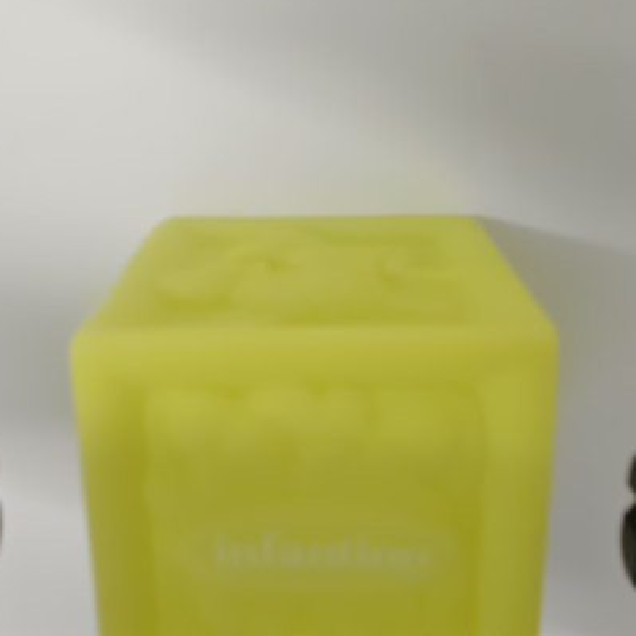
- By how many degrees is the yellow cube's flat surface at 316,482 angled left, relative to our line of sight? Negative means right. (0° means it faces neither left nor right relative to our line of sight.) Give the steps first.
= Normal (right, down, forward): (-0.02, 0.29, -0.96)
Result: 2
